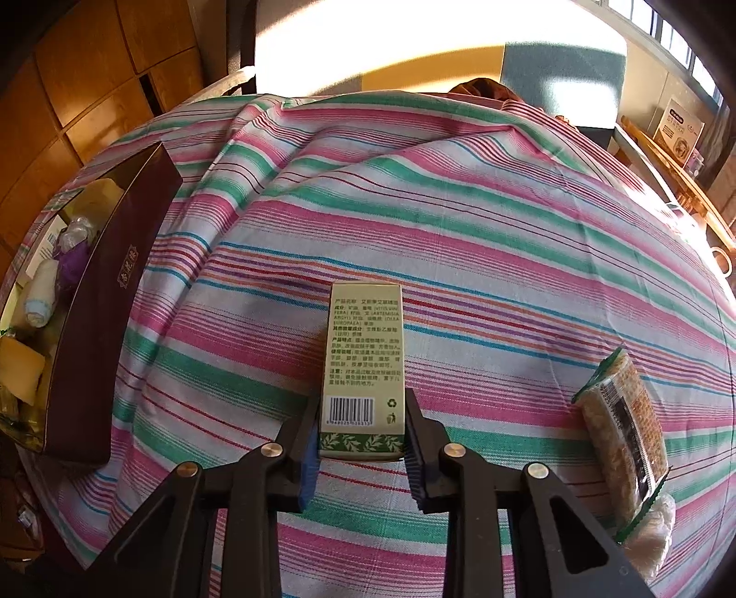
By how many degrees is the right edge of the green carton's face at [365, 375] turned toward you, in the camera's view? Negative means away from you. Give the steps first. Normal (right, down, forward): x=-0.01, y=-0.46, z=-0.89
Result: 1
